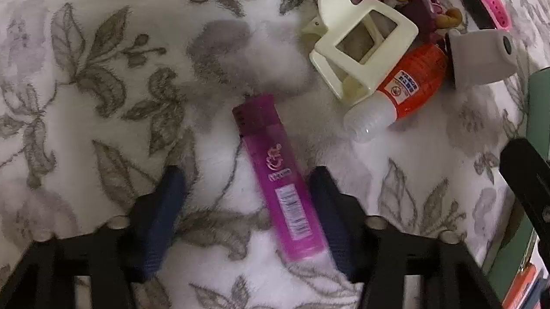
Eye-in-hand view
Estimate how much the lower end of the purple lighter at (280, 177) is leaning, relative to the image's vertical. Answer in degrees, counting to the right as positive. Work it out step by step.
Ends: lower (309, 256); upper (249, 98)
Result: 21

